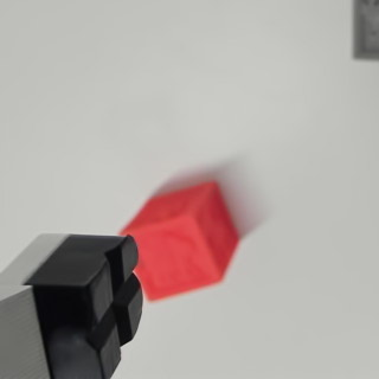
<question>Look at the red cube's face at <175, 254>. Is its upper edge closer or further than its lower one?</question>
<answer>Closer</answer>
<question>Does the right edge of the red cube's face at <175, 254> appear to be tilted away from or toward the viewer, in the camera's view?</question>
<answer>Toward</answer>
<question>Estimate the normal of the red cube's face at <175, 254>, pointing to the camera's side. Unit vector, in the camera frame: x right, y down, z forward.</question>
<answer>[-0.31, 0.38, -0.87]</answer>
